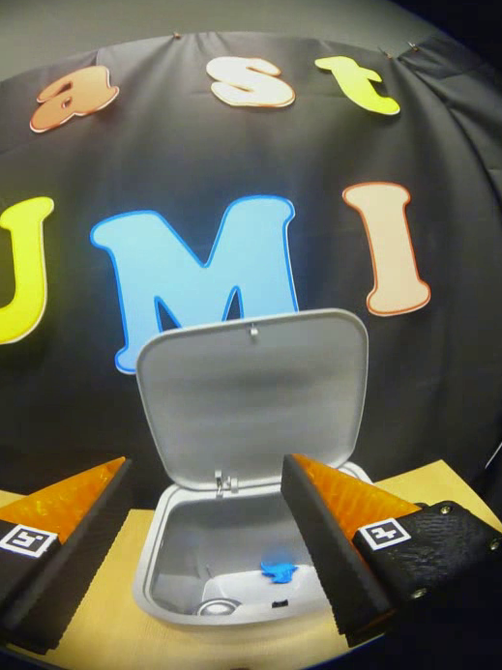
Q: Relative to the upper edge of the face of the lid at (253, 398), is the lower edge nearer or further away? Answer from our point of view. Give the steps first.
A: Normal (right, down, forward): x=0.16, y=0.29, z=-0.95
Result: further away
